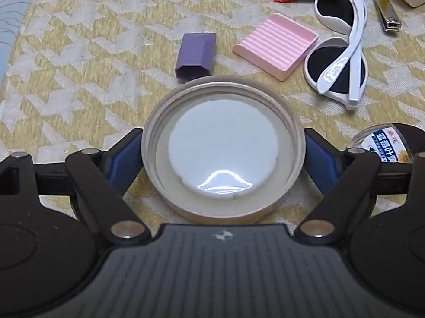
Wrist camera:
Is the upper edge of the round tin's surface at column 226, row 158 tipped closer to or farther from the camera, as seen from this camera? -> Farther
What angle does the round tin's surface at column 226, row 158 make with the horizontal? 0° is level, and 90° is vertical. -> 4 deg
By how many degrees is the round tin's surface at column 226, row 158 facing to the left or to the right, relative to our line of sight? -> Left by 1 deg
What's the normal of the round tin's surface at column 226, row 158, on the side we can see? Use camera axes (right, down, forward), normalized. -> (-0.06, -0.34, -0.94)
